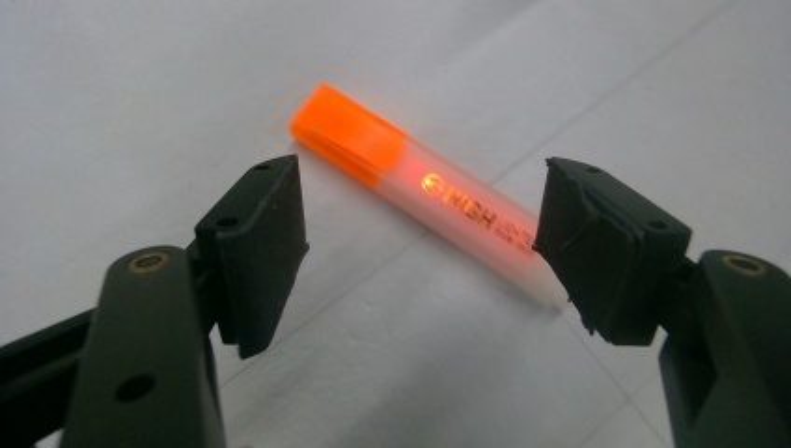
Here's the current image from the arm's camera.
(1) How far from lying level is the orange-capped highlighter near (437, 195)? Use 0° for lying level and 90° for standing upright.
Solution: 0°
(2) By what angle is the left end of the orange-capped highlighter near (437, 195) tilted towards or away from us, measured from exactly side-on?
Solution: Away from us by 2°
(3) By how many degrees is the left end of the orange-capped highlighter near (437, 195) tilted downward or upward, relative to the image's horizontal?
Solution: Upward by 35°
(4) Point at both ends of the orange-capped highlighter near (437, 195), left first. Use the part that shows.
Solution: (304, 102) and (573, 292)
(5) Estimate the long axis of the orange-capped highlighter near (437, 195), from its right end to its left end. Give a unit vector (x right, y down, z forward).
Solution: [-0.81, -0.58, 0.07]
